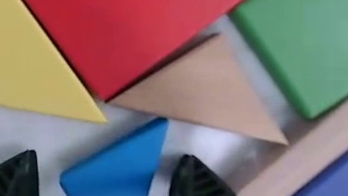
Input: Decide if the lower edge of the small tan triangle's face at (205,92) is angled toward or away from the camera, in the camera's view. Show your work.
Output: Normal (right, down, forward): x=0.18, y=0.24, z=-0.95
Result: Away
